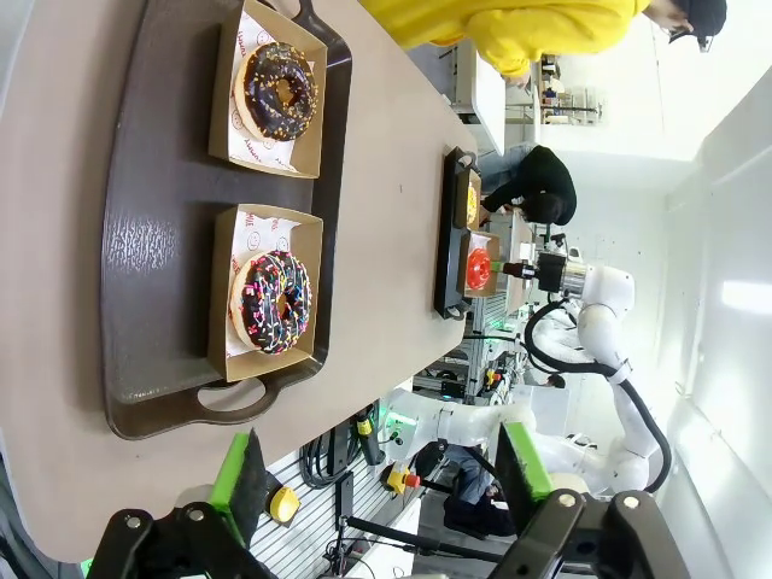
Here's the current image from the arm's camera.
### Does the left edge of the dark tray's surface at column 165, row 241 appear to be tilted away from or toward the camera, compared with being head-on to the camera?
toward the camera

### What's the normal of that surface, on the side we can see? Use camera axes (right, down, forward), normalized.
[0.91, 0.10, -0.41]

